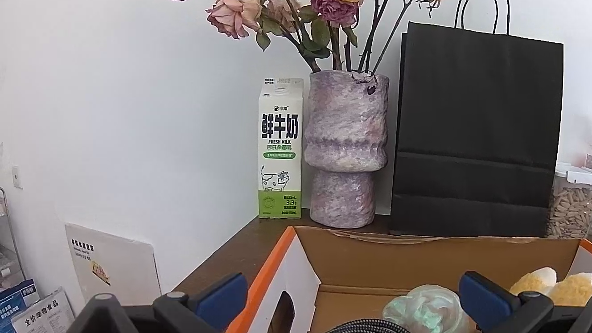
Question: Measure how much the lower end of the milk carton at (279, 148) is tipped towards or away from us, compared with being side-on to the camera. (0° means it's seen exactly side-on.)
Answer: 6 degrees away.

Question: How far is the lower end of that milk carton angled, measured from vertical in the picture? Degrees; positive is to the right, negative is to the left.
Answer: -1

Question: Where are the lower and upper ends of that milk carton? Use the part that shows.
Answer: (280, 219) and (281, 77)

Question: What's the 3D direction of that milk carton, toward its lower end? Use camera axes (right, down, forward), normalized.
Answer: (-0.01, 0.99, 0.16)

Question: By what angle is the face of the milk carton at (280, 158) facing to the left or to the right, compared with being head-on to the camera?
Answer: 5 degrees left.

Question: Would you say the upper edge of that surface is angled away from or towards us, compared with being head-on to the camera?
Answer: Towards.

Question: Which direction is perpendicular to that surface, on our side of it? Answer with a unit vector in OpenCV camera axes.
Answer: (-0.04, 0.16, -0.99)

